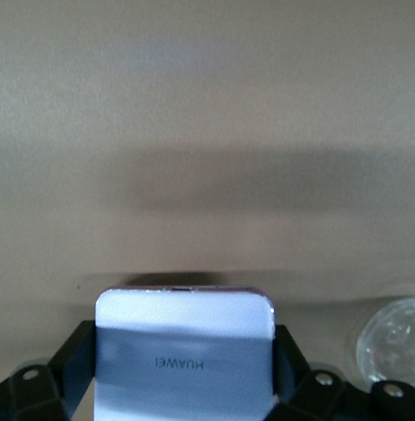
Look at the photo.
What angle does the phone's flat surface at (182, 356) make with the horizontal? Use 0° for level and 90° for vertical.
18 degrees
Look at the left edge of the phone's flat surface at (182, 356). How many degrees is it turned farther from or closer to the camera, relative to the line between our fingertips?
farther from the camera by 5 degrees
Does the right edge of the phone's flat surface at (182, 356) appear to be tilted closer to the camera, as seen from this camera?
yes
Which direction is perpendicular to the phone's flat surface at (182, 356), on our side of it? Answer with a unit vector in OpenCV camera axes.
[-0.10, -0.09, -0.99]
